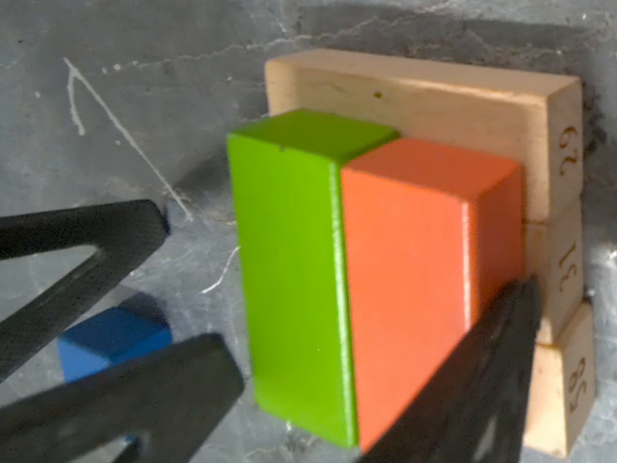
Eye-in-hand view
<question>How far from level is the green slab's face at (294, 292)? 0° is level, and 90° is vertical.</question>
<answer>1 degree</answer>
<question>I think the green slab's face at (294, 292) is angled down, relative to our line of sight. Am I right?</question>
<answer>yes</answer>
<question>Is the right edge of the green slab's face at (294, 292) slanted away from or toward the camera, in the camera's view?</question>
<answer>toward the camera</answer>
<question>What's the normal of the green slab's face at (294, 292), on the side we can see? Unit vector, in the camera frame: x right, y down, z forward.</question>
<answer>x=-0.77, y=0.38, z=-0.50</answer>
